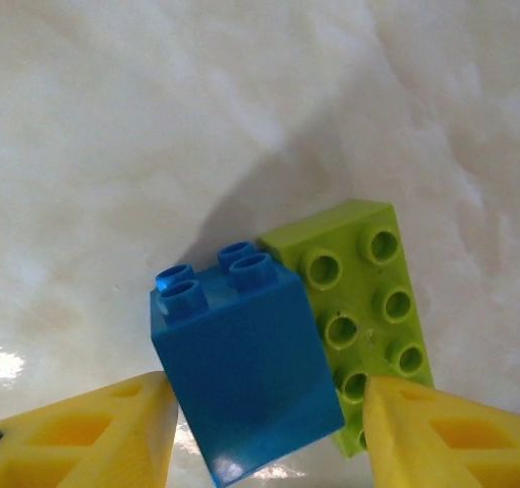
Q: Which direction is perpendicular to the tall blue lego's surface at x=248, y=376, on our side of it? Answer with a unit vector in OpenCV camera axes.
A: (0.26, 0.16, -0.95)
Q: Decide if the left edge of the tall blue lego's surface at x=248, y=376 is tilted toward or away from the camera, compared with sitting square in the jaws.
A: Toward the camera
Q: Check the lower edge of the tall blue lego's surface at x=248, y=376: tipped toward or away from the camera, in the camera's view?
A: Away from the camera
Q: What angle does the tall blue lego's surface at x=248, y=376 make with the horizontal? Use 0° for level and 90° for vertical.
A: 1°
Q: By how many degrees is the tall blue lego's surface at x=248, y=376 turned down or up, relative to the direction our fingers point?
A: Up by 16°
